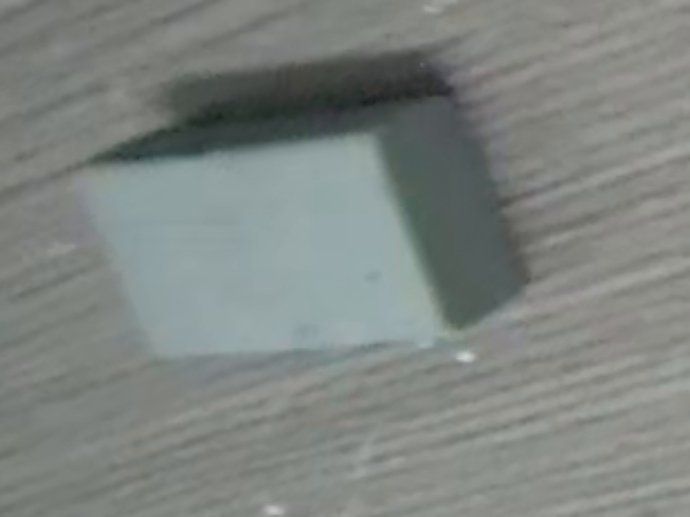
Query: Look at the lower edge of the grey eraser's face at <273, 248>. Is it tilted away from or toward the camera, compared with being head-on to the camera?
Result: away from the camera
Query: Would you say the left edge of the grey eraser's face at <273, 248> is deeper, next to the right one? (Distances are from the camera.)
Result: yes
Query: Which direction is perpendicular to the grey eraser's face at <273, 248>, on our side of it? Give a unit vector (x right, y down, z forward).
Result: (-0.79, 0.38, -0.48)
